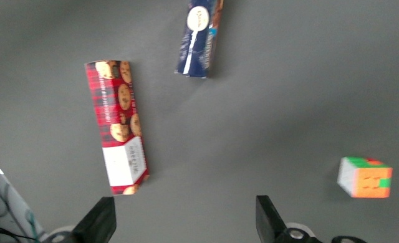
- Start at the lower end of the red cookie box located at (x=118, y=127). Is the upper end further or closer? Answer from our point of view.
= closer
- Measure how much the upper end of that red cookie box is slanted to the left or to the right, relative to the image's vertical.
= left by 11°
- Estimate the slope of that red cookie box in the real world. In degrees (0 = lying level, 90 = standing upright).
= 0°
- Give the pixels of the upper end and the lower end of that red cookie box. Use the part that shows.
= (x=105, y=60) and (x=132, y=194)
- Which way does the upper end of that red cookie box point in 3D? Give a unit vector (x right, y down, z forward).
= x=-0.14, y=-0.98, z=-0.17
